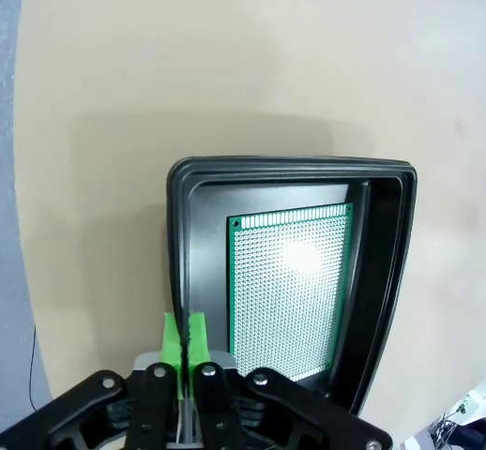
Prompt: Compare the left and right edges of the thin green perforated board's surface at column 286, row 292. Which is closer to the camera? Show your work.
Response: Normal (right, down, forward): (0.38, 0.25, -0.89)
Result: the left edge

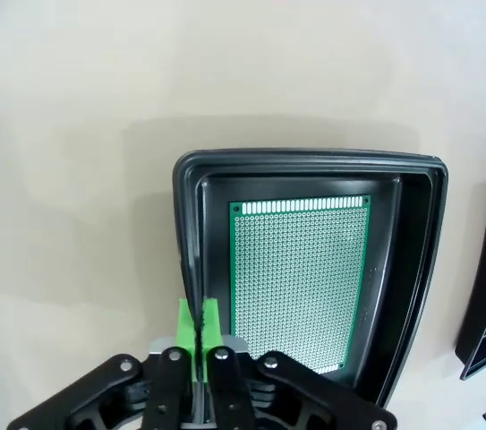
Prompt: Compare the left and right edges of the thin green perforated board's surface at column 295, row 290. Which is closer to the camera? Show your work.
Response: Normal (right, down, forward): (0.23, 0.25, -0.94)
Result: the left edge

